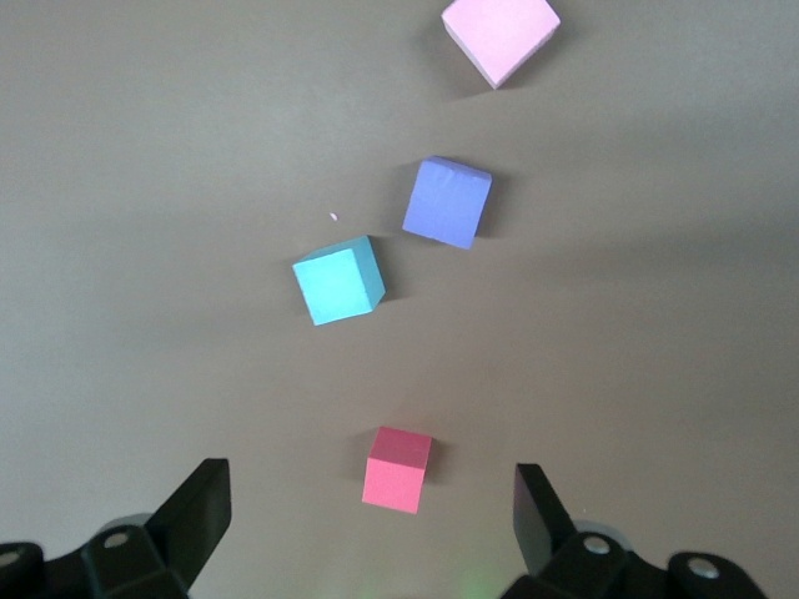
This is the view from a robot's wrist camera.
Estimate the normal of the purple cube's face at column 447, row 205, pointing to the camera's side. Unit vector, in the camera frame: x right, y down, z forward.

(-0.17, 0.29, -0.94)

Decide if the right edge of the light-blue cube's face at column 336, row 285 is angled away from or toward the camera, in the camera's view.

Toward.

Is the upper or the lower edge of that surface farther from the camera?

Lower.

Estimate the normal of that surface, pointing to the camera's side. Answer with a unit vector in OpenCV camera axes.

(-0.16, 0.33, -0.93)

